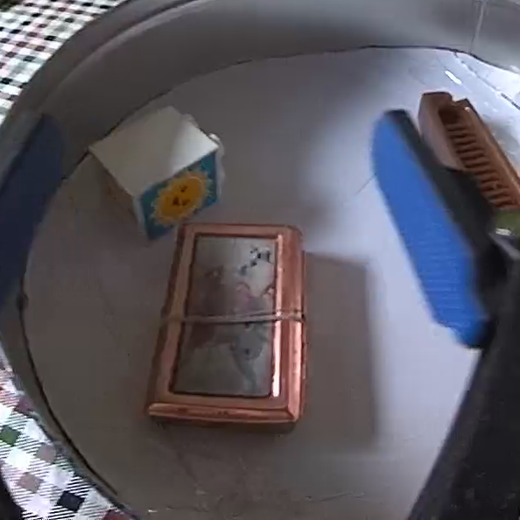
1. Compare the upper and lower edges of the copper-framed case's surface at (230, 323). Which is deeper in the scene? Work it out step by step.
Normal (right, down, forward): (0.01, -0.56, -0.83)
Result: upper
